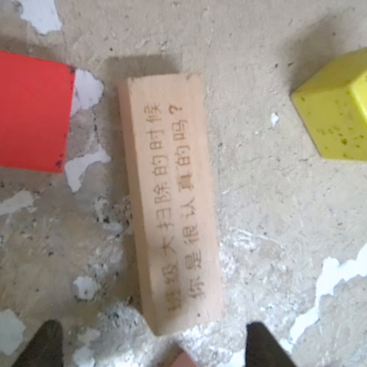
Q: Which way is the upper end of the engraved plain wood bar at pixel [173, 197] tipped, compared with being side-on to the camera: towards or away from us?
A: towards us
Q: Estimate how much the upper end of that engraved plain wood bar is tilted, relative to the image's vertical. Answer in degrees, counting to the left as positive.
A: 6
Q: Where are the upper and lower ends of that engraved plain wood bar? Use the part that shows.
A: [161, 74] and [187, 332]
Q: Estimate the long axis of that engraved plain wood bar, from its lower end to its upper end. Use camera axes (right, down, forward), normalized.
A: x=-0.10, y=-0.98, z=-0.16
